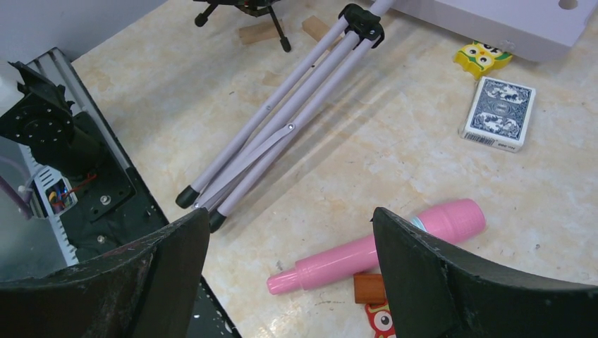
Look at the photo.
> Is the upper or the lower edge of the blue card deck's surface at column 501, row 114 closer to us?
lower
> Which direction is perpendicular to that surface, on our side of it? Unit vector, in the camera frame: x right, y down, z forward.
x=-0.17, y=-0.42, z=-0.89
